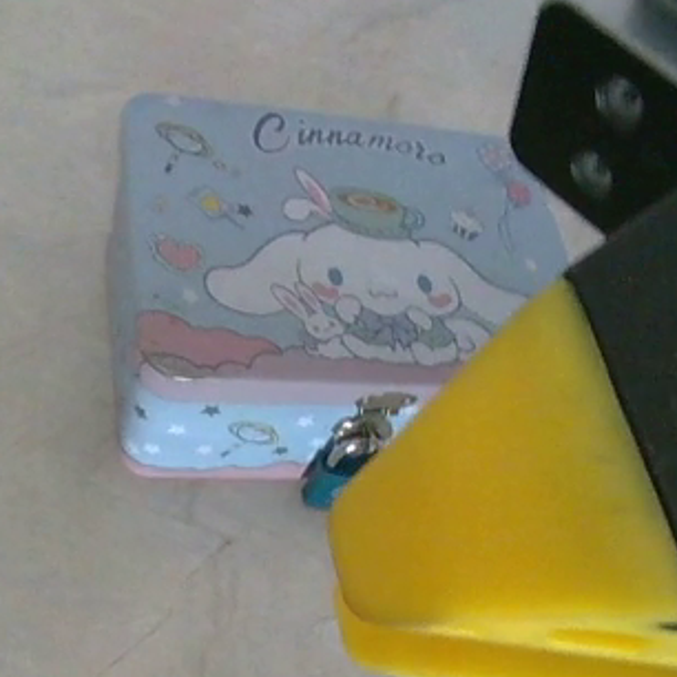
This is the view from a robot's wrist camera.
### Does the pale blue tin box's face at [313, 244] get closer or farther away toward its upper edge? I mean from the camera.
Farther away.

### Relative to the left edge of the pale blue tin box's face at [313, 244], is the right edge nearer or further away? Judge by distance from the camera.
Further away.

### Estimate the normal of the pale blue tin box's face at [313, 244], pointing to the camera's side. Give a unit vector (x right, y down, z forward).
x=0.33, y=-0.57, z=-0.75

